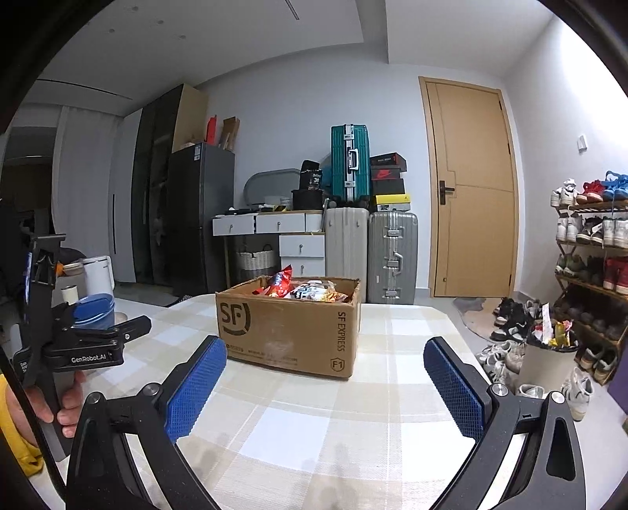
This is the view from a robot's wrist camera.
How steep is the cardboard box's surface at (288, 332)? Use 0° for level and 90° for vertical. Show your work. Normal (right, down, forward): x=-0.29, y=0.11, z=-0.95
Up: x=-0.03, y=-0.99, z=-0.11
Result: 90°
